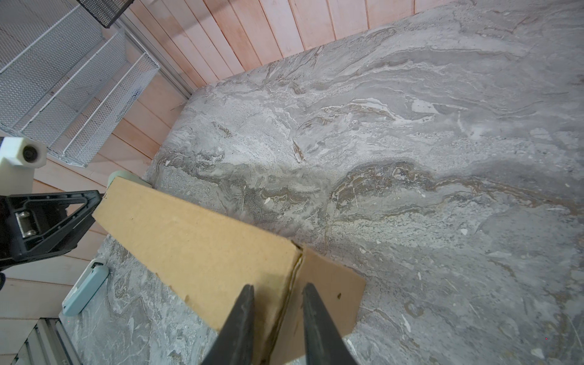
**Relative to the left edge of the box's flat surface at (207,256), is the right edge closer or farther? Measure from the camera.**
Closer

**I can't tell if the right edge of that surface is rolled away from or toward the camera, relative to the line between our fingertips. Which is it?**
Toward

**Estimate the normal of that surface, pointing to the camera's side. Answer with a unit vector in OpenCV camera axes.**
[-0.47, -0.42, -0.78]

